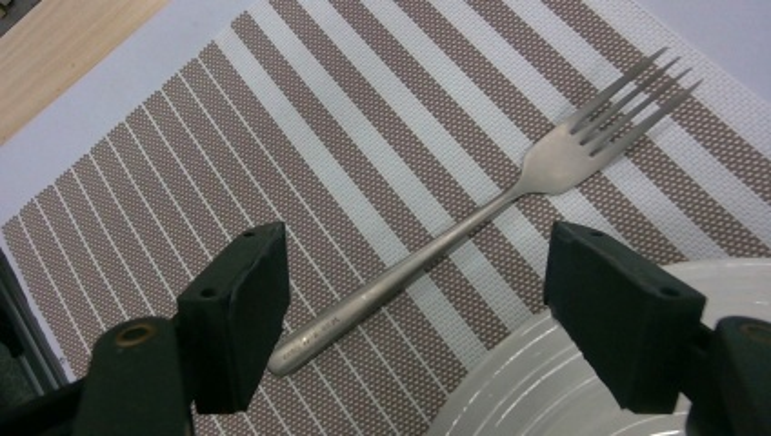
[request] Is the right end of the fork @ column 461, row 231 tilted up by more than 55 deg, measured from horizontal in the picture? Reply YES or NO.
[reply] NO
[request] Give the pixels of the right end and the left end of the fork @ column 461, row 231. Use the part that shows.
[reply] column 687, row 68 and column 269, row 369
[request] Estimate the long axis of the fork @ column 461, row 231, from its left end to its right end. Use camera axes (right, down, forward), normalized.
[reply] [0.81, -0.59, -0.04]
